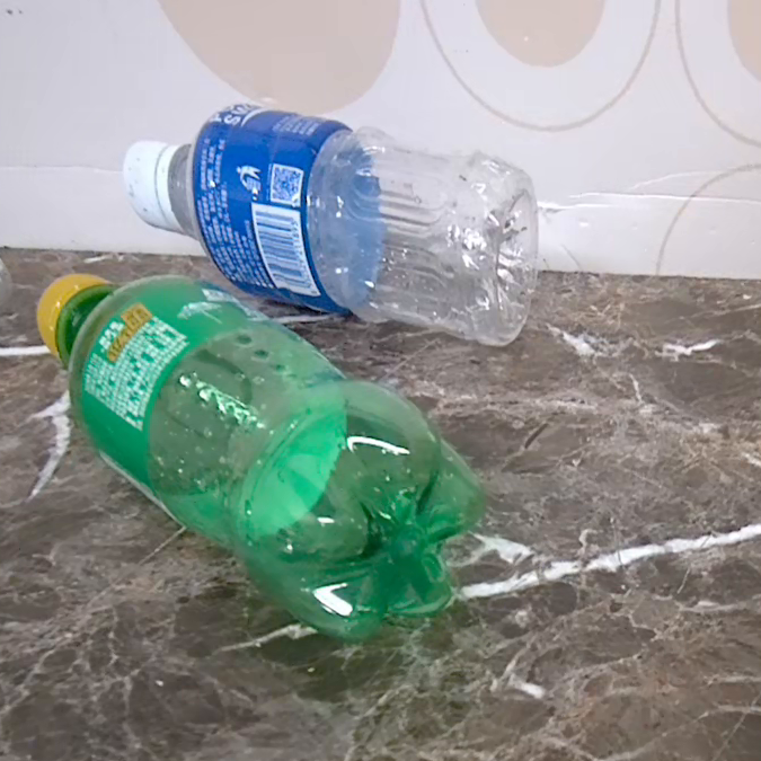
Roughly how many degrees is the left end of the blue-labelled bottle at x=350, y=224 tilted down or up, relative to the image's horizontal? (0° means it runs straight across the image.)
13° up
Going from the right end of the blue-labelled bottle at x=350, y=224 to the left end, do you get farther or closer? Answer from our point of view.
Farther
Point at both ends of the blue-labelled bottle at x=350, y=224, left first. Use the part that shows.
x=124, y=173 and x=537, y=267
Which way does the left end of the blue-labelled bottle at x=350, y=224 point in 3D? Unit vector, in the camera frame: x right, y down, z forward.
x=-0.92, y=-0.15, z=0.37
